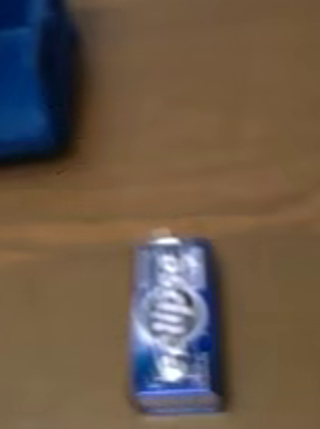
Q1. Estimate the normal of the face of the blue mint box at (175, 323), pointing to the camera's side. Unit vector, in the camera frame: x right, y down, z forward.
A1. x=-0.18, y=-0.58, z=-0.79

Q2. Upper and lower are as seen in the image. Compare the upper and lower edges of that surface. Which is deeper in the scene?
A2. upper

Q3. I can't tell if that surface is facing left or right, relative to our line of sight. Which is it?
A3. left

